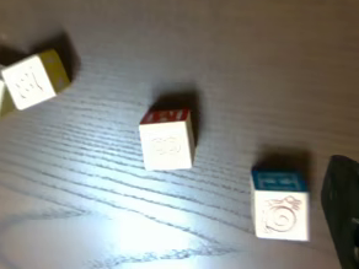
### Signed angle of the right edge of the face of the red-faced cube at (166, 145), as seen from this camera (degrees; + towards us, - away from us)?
6

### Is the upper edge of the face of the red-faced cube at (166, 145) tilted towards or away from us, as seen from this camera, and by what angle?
Towards us by 20°.

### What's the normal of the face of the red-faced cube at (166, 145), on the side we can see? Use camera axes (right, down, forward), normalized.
x=-0.07, y=0.32, z=-0.94

